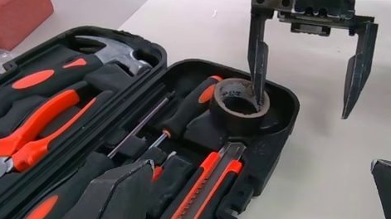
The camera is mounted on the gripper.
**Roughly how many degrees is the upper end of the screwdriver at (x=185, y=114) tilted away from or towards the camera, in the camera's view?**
34° away

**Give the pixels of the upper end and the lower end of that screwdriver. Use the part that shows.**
(x=219, y=76) and (x=151, y=152)

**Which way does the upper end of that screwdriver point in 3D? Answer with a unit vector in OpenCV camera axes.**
[0.54, -0.61, 0.58]

